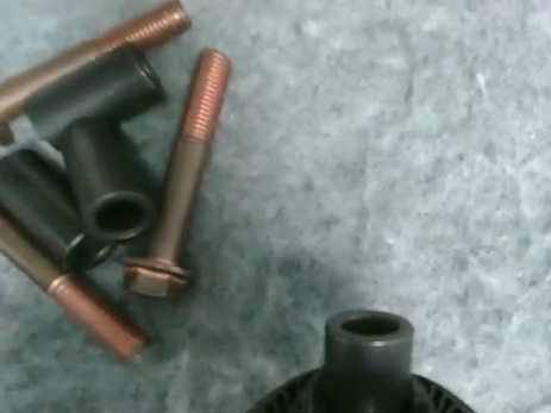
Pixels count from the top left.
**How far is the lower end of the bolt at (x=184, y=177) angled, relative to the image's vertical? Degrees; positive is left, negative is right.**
14

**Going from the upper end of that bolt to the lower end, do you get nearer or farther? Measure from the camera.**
nearer

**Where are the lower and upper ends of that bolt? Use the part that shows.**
(x=154, y=297) and (x=216, y=51)

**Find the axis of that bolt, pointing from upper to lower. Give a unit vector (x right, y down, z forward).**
[-0.22, 0.93, -0.28]

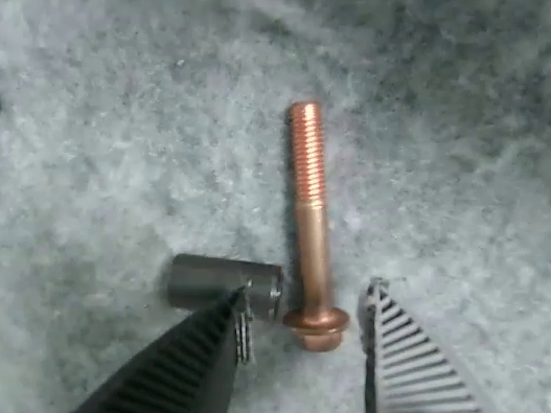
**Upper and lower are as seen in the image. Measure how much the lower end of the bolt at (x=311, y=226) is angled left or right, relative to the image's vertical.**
right by 3 deg

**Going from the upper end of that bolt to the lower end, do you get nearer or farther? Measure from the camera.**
farther

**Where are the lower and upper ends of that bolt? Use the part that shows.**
(x=318, y=351) and (x=304, y=102)

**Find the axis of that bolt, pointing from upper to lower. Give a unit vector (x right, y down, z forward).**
[0.07, 0.99, 0.15]

